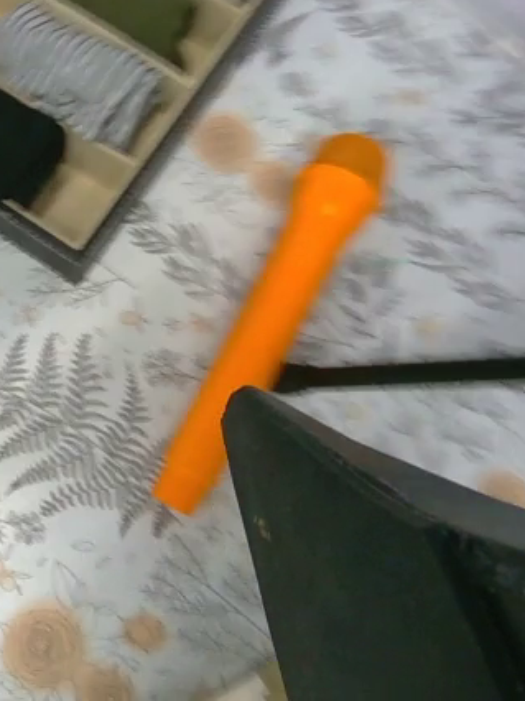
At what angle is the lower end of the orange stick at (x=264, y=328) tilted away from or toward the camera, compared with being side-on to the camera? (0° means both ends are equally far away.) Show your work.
Ends: lower (x=163, y=502); upper (x=372, y=139)
Axis, upper to lower (right, down, forward): [-0.47, 0.86, -0.20]
Result: toward the camera by 14°
